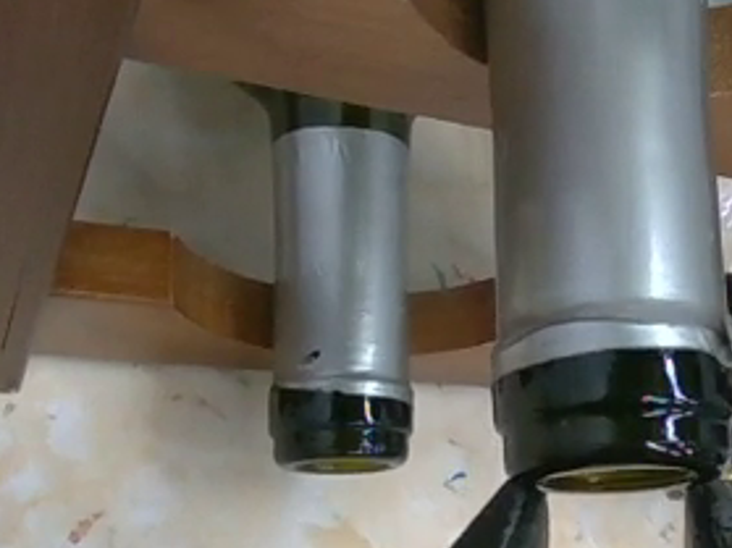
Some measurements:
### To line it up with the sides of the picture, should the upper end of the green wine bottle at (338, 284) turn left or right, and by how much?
0 degrees

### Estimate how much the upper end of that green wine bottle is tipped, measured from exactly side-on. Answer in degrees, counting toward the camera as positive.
-18

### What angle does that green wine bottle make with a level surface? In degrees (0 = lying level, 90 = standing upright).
6 degrees

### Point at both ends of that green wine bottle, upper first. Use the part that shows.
(338, 92) and (339, 473)

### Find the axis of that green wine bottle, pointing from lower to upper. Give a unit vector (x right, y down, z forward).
x=0.00, y=-0.95, z=0.31

